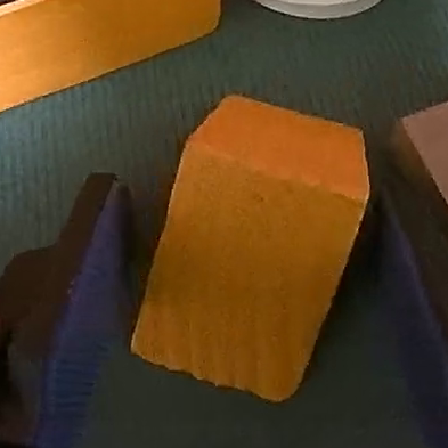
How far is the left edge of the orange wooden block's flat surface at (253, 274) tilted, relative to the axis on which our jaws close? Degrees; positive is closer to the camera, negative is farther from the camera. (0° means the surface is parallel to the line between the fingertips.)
-11
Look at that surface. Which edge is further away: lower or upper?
Lower
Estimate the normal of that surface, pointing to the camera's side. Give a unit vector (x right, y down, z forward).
(-0.21, 0.39, -0.90)
